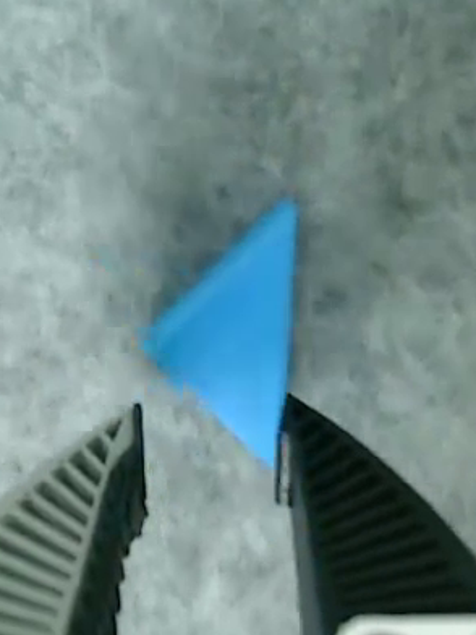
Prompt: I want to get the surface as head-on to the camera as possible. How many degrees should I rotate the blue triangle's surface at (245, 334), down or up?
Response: Turn it 21° up

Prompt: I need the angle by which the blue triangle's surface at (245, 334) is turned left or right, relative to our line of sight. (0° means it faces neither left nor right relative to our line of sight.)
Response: 2° right

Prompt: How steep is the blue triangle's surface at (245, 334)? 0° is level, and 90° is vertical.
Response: 4°

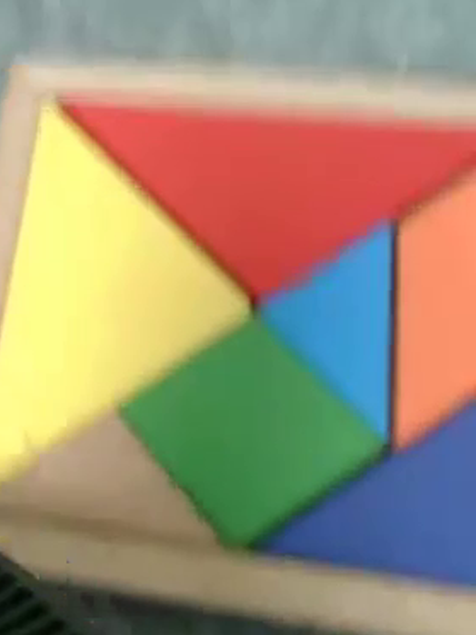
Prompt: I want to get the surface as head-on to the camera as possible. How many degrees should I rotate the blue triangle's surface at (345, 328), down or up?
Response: Turn it 22° down

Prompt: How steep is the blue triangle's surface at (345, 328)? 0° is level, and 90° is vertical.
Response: 2°

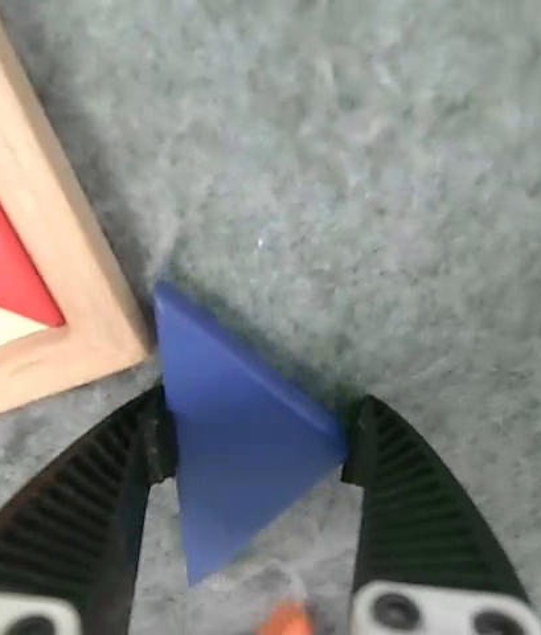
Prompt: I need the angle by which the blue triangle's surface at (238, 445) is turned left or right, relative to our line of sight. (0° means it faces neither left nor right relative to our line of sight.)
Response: 5° left

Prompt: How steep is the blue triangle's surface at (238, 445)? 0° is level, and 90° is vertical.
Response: 5°

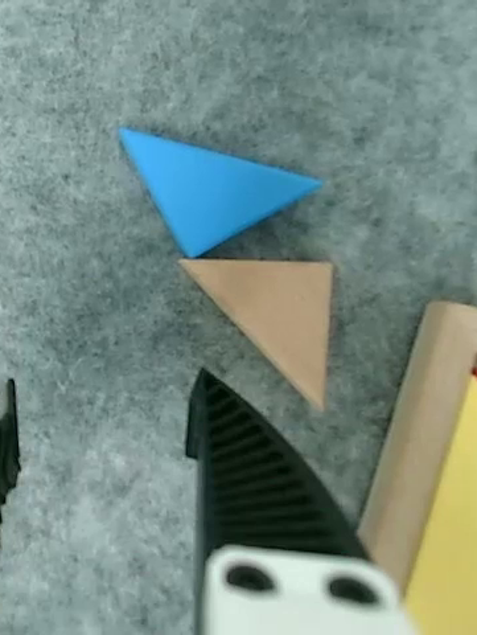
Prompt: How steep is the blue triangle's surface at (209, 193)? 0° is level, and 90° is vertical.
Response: 2°

